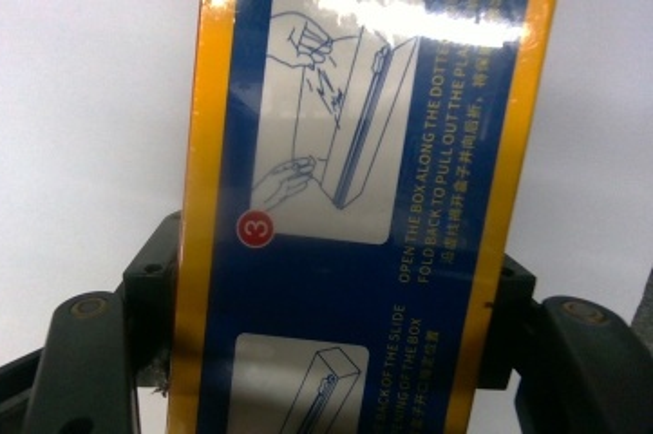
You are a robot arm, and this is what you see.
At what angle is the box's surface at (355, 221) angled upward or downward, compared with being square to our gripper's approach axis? up by 9°
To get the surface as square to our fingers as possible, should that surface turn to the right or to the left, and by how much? turn it right by 4°
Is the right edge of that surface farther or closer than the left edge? farther
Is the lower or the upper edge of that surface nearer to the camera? upper
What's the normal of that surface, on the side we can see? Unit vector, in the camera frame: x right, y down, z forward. [0.08, 0.16, -0.98]
